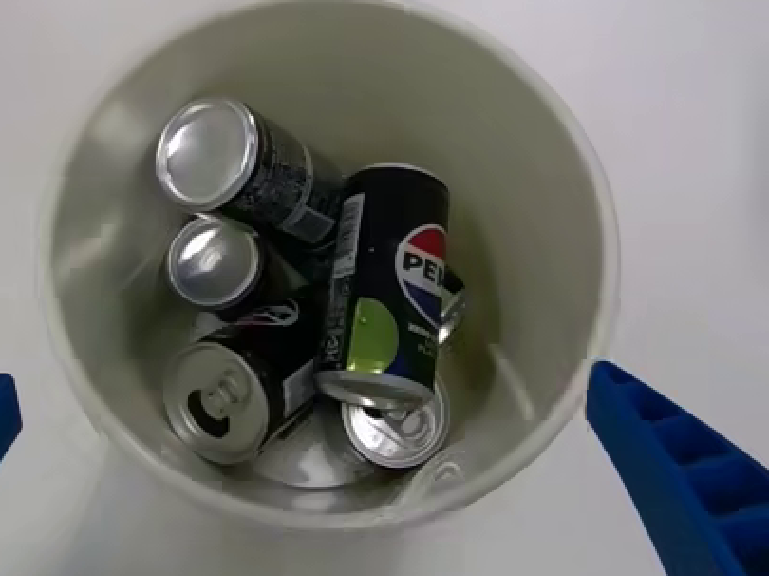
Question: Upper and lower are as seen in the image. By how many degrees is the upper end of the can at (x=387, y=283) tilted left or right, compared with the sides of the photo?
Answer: 7 degrees right

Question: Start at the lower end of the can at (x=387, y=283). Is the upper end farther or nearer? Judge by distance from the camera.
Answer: Farther

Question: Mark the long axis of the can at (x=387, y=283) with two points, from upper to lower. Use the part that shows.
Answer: (x=403, y=165) and (x=371, y=407)

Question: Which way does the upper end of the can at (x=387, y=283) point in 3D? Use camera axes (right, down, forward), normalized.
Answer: [0.13, -0.92, 0.38]

